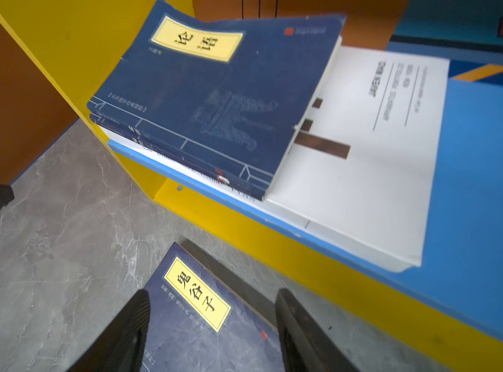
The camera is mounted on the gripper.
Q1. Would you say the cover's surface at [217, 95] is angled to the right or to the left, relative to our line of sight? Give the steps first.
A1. Normal (right, down, forward): [-0.09, -0.35, -0.93]
Result: to the left

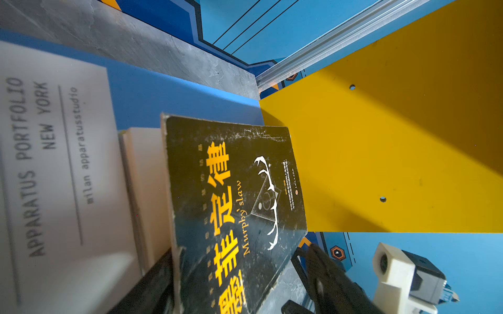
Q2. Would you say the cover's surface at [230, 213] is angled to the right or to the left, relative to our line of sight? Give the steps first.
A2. Normal (right, down, forward): [0.87, -0.14, -0.48]
Result: to the right

